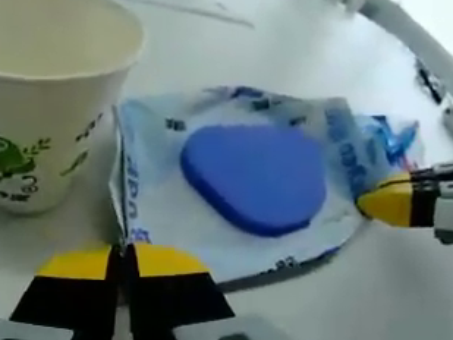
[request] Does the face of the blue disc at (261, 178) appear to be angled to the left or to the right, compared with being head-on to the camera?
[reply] Right
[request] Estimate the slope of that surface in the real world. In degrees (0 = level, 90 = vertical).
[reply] 2°
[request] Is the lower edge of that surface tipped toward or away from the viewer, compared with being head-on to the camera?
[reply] Toward
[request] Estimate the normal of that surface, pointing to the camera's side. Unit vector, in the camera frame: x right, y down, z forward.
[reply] [0.47, -0.56, -0.68]
